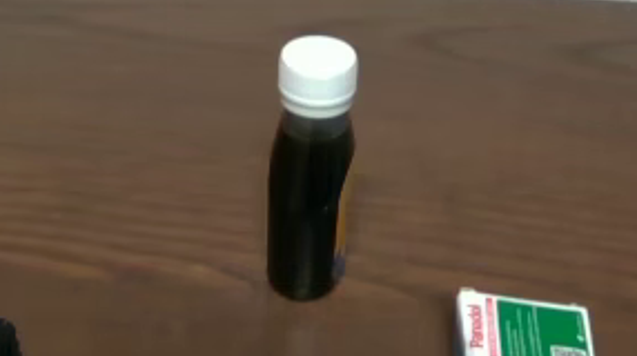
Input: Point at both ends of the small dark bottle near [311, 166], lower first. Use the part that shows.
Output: [297, 299] and [325, 36]
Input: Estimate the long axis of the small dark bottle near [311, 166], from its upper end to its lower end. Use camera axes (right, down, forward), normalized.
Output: (-0.09, 0.84, 0.53)
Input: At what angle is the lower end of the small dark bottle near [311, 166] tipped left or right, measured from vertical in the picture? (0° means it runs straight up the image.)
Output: left by 6 degrees
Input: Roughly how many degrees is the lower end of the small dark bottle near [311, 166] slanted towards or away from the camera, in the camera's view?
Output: away by 32 degrees
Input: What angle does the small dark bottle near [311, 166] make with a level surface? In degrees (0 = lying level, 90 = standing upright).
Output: 83 degrees
